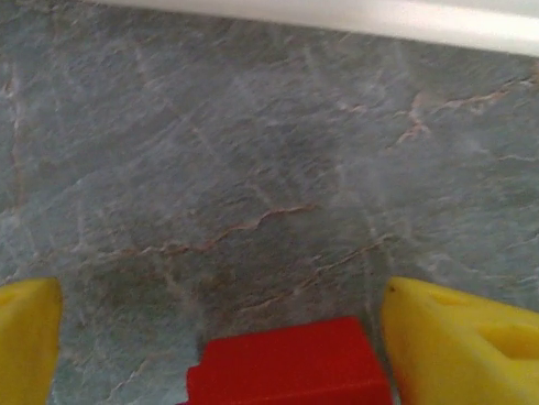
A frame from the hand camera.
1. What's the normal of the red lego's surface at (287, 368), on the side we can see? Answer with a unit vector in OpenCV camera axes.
x=-0.21, y=-0.96, z=-0.20
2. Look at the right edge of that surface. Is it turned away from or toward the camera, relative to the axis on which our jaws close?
Toward the camera.
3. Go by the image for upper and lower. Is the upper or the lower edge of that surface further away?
The upper edge.
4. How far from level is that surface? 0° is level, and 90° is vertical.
85°.
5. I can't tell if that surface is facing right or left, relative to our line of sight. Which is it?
Left.
